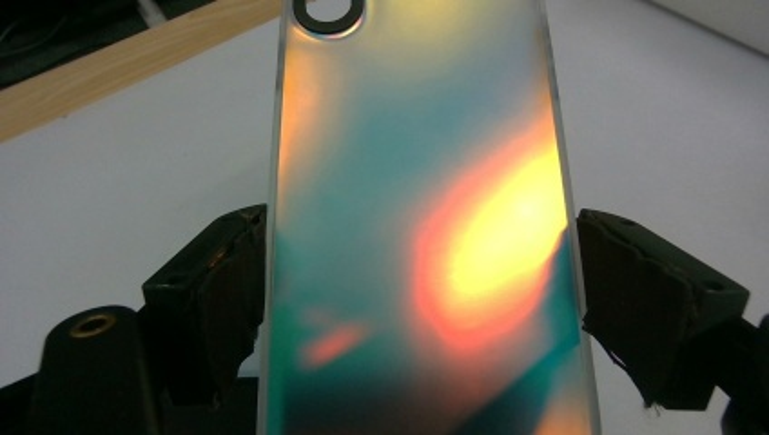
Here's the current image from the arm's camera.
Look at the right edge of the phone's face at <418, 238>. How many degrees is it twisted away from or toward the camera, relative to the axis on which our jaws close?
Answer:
3 degrees toward.
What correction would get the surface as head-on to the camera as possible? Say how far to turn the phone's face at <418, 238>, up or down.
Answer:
Turn it 8 degrees down.
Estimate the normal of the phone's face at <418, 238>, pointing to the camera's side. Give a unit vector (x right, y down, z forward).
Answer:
[-0.05, -0.20, -0.98]
